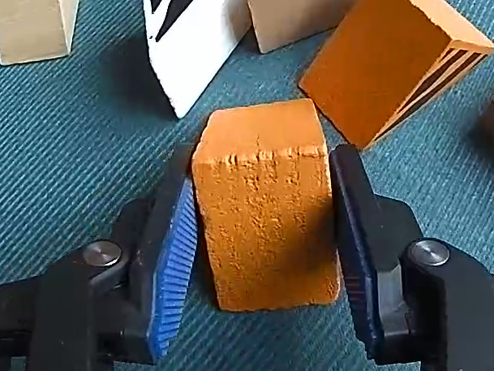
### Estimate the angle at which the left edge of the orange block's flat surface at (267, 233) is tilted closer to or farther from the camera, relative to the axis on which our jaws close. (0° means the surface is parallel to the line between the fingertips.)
0 deg

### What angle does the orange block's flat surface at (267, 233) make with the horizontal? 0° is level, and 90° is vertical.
44 deg

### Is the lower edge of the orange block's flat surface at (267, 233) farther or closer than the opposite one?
farther

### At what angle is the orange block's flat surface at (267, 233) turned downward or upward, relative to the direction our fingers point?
10 deg up

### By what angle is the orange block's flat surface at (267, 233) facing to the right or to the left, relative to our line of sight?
1 deg left

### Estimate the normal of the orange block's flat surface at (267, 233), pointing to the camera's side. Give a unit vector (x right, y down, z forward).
[-0.05, 0.38, -0.92]

